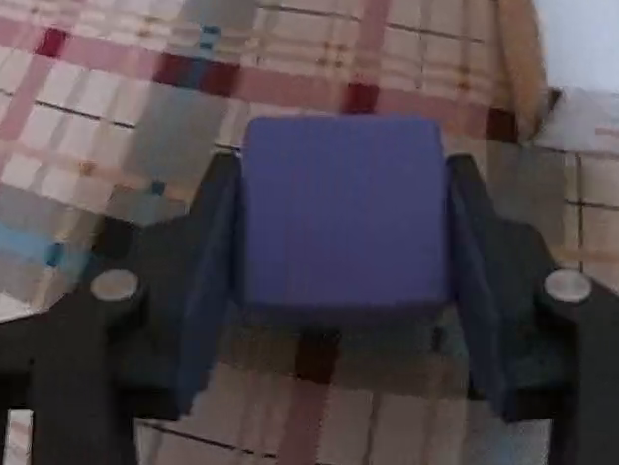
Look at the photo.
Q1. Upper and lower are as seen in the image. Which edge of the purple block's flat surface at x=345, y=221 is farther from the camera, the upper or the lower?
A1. the upper edge

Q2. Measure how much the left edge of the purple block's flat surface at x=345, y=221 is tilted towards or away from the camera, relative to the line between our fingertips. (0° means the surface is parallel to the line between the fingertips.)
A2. 0 deg

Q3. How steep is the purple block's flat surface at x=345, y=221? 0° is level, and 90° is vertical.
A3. 8 deg

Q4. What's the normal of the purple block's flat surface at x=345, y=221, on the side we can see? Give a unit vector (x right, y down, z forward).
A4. [-0.04, -0.23, -0.97]

